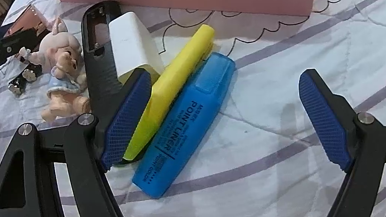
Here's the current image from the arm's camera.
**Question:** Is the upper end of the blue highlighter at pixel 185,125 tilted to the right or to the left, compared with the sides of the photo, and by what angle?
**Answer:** 31 degrees right

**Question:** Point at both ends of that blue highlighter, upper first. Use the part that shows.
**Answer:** 226,56 and 143,192

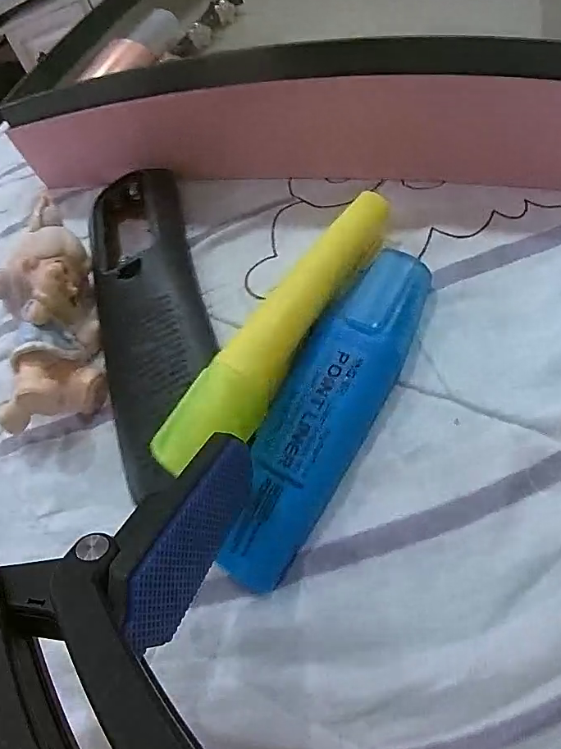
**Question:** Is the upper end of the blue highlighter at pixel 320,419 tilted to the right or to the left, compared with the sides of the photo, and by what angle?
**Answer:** 26 degrees right

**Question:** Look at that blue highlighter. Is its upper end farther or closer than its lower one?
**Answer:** farther

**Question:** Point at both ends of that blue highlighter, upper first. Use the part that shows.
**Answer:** 405,252 and 243,586

